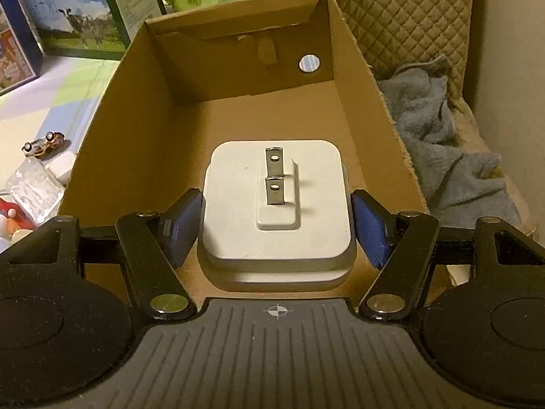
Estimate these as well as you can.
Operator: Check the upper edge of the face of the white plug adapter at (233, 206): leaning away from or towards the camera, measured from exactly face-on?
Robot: away
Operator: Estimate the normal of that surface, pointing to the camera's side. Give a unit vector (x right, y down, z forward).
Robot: (-0.04, -0.57, -0.82)
